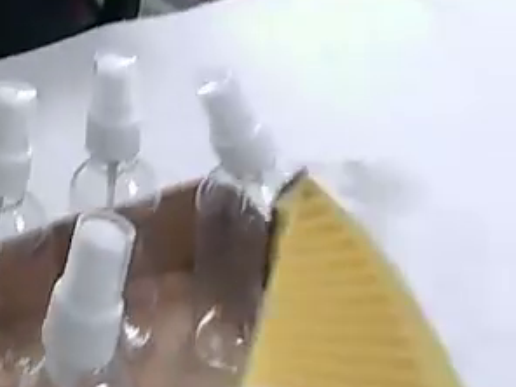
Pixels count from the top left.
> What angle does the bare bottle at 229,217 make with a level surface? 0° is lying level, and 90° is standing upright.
80°
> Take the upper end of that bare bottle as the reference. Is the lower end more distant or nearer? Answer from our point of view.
more distant
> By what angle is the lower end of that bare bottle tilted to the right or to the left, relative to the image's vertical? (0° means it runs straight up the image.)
7° to the left
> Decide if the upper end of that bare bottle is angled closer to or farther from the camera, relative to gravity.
closer to the camera
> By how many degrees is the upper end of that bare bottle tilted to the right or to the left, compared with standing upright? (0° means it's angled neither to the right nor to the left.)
3° to the right
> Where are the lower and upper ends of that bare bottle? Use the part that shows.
210,367 and 246,77
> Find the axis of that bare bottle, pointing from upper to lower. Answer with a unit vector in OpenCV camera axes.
(-0.12, 0.65, 0.75)
